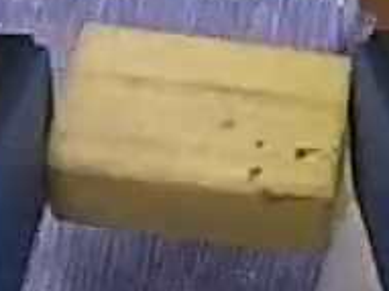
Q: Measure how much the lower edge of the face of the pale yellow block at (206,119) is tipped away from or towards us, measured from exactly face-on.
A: 33° towards
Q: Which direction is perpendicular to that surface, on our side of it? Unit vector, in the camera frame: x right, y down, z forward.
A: (0.08, -0.53, -0.84)
